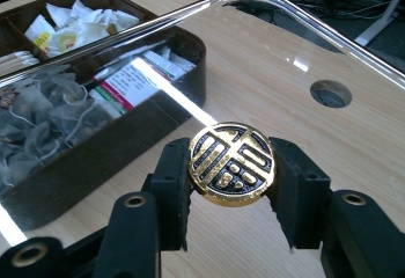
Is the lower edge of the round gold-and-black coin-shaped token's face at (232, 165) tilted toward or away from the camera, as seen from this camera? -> Toward the camera.
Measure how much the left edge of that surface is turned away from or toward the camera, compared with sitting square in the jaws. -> 5° away from the camera.
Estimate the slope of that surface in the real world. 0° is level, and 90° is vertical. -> 4°.
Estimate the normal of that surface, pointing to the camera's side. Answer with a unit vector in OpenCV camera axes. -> (-0.09, -0.56, -0.82)
